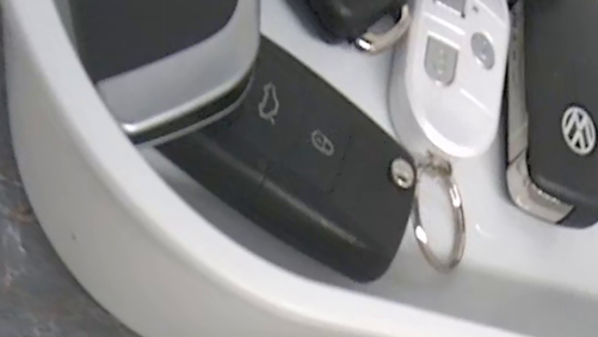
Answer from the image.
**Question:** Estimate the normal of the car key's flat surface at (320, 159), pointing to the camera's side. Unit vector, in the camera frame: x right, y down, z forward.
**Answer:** [0.44, -0.45, -0.78]

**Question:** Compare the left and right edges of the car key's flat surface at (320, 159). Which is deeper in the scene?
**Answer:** Right.

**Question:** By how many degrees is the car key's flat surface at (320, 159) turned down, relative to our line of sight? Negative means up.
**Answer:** -31

